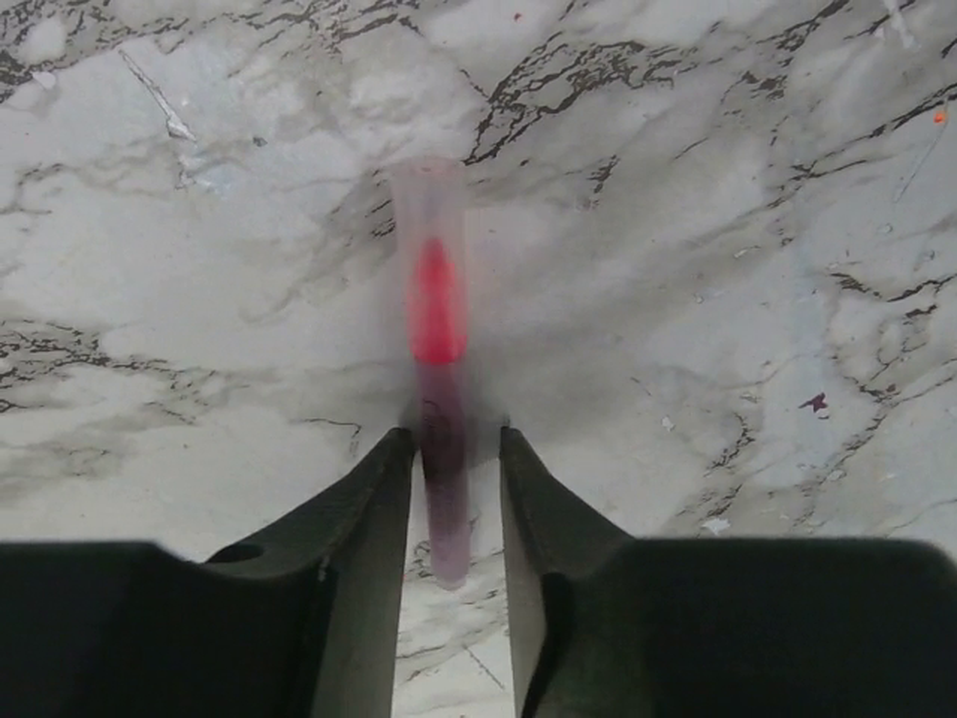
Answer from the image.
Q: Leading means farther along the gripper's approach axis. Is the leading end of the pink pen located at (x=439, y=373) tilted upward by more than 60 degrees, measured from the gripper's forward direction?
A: Yes
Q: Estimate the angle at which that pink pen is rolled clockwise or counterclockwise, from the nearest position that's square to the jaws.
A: 0 degrees
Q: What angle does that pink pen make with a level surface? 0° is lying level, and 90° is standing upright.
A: 1 degree
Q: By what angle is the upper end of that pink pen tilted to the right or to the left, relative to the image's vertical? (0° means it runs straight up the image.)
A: To the left by 3 degrees
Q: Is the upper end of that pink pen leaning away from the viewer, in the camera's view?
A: No
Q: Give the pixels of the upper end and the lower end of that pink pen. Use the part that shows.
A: (x=428, y=158) and (x=451, y=588)
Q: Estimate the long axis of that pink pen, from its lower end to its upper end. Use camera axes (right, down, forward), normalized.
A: (-0.01, -0.87, -0.49)
